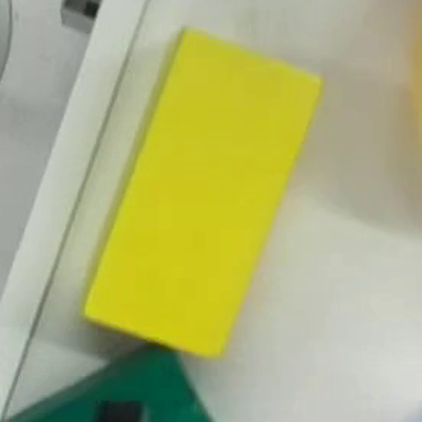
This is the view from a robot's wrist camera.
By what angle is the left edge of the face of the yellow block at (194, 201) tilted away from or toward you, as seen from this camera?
Toward me by 9°.

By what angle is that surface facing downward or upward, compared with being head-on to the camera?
Upward by 1°.

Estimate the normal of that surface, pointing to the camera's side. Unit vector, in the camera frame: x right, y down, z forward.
(0.17, -0.01, -0.99)

